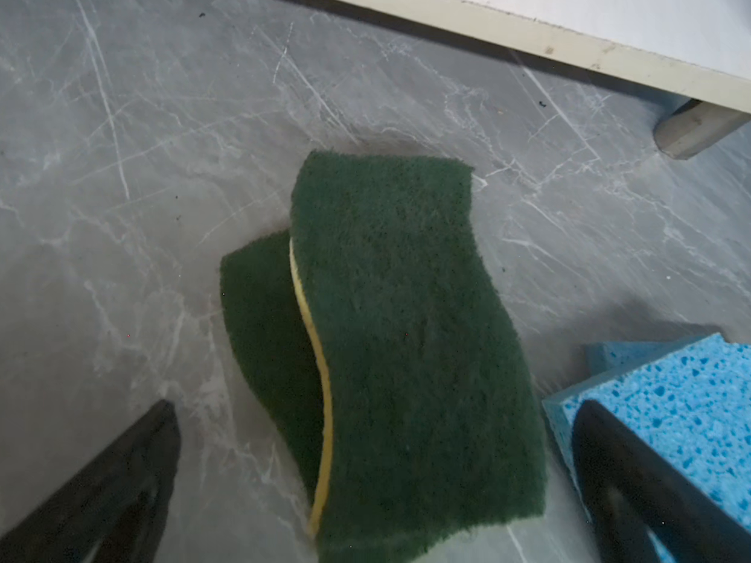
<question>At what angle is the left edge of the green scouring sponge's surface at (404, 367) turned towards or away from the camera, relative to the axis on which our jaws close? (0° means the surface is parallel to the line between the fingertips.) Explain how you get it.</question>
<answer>Normal (right, down, forward): (0.20, -0.25, -0.95)
Line between the fingertips: (1.00, -0.01, 0.01)
Result: 11° towards</answer>
